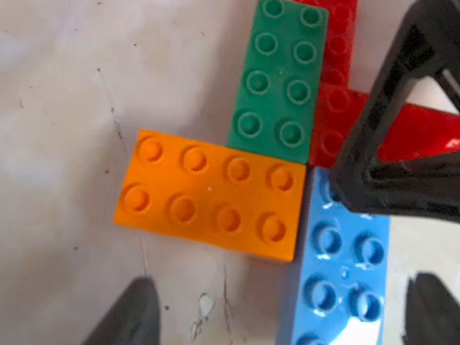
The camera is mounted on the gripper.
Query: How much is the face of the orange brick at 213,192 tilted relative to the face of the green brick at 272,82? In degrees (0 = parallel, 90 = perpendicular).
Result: 1 degree.
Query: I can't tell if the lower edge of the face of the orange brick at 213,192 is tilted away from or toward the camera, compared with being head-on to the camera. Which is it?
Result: Toward the camera.
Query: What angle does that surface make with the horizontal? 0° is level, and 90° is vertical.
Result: 2 degrees.
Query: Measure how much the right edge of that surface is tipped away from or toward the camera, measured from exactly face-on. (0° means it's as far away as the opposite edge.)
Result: Toward the camera by 5 degrees.
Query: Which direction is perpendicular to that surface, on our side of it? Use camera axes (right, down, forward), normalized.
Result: x=-0.06, y=-0.20, z=-0.98
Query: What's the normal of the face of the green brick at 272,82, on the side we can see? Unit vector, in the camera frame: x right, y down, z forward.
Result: x=-0.07, y=-0.19, z=-0.98
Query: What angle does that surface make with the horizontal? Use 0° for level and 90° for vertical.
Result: 3 degrees.
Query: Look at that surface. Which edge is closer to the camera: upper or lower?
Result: The lower edge.
